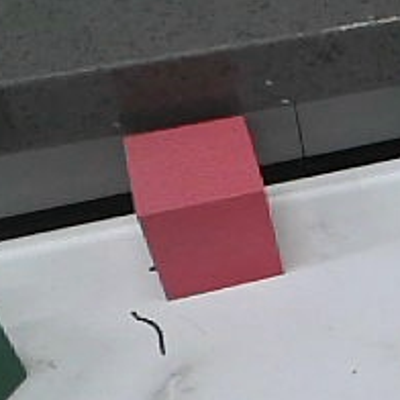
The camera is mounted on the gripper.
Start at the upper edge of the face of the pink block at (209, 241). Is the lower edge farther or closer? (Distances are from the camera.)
farther
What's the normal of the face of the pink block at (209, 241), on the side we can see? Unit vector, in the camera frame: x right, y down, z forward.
[0.13, 0.65, -0.75]
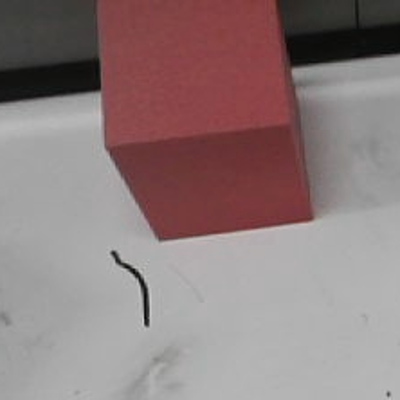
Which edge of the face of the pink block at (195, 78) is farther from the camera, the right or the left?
left
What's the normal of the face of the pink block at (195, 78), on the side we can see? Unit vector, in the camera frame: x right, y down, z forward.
[-0.22, -0.51, -0.83]
